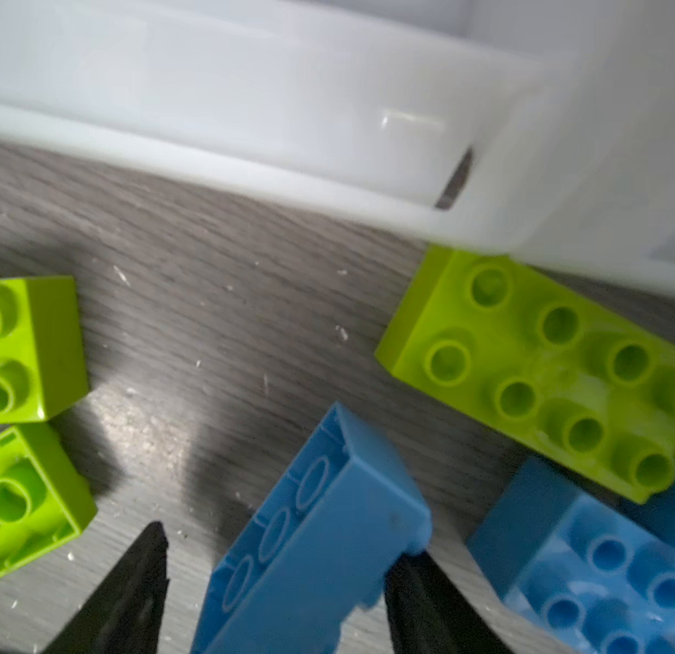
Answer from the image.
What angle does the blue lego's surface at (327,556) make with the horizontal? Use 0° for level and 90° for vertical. 3 degrees.
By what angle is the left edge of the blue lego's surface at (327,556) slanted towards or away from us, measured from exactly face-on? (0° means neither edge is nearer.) 7 degrees towards.
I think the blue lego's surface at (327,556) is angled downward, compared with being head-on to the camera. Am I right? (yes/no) Yes.
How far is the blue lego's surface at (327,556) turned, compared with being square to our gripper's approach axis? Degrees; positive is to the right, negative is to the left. -2
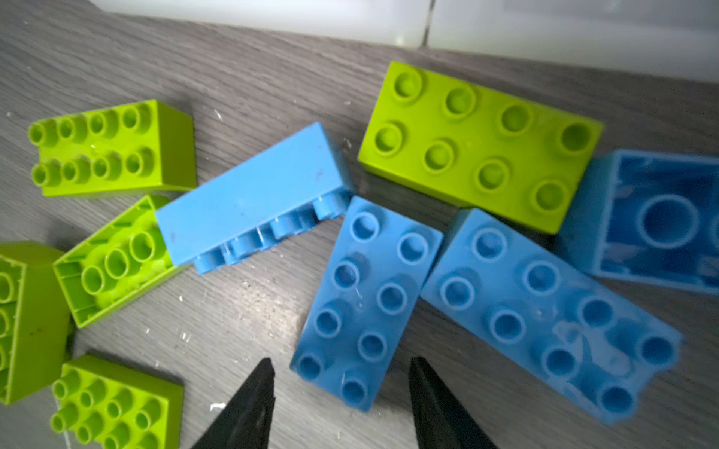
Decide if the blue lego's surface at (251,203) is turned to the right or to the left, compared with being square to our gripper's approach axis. Left.
